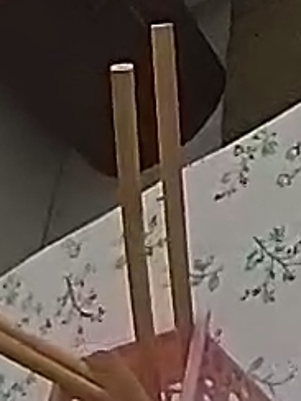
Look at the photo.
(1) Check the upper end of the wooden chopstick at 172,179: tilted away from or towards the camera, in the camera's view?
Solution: Towards
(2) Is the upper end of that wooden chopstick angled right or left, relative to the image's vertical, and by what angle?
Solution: Left by 4°
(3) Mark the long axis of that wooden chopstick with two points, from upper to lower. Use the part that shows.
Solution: 162,23 and 184,336
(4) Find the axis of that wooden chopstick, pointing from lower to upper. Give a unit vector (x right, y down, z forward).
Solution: x=-0.08, y=-0.96, z=-0.28
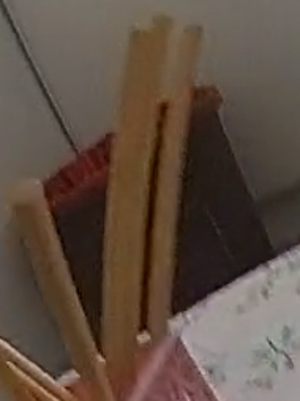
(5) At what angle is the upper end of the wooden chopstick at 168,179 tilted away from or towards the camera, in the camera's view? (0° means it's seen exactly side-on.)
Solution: Away by 4°
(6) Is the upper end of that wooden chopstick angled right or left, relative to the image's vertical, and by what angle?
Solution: Right by 6°
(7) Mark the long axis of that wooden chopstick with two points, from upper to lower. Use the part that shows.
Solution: 190,24 and 158,336
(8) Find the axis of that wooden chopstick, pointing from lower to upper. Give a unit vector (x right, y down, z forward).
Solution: x=0.02, y=-1.00, z=0.05
